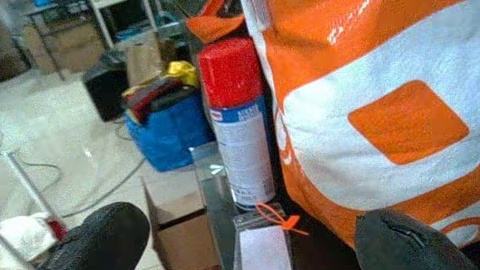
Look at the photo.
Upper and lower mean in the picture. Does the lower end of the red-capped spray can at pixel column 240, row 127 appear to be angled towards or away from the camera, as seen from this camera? away from the camera
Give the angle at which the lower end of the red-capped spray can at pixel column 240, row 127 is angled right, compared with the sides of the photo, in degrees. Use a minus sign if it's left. 11
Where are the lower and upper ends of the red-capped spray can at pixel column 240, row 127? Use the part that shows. column 256, row 207 and column 223, row 40
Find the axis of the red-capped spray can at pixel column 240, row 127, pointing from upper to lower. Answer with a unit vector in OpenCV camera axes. x=0.18, y=0.85, z=0.49
